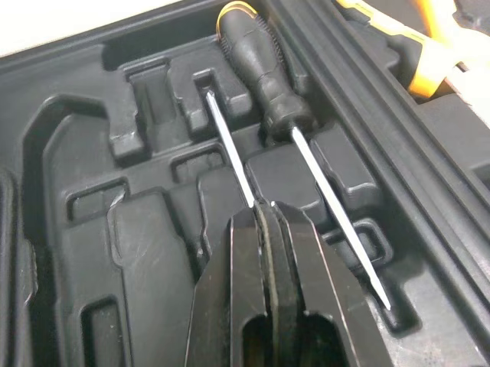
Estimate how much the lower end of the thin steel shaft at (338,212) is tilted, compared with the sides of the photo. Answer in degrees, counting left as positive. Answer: -28
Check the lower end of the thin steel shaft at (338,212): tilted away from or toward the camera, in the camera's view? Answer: toward
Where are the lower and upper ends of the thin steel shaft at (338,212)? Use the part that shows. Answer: (390,309) and (293,128)
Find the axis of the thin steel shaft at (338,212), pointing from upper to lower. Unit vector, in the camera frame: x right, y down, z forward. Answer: (0.33, 0.83, -0.46)
